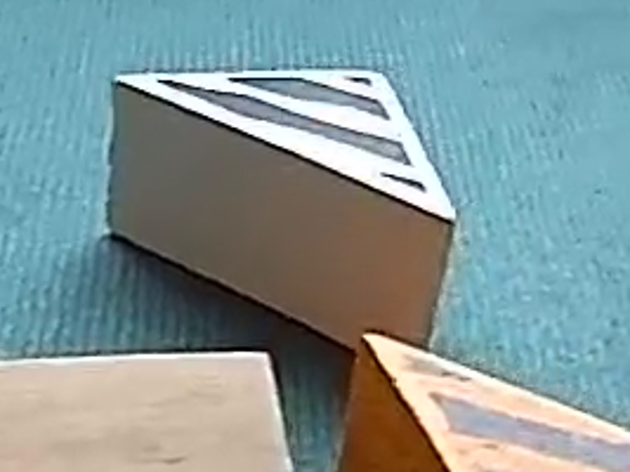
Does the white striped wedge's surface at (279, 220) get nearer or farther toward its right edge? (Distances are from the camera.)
nearer

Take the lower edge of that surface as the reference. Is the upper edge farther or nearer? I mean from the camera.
nearer

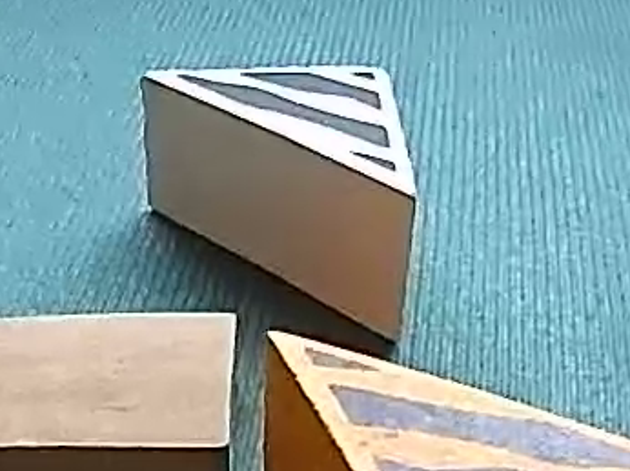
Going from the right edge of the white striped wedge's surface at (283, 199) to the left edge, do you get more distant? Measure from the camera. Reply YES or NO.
YES

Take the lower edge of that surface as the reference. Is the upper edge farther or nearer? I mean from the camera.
nearer

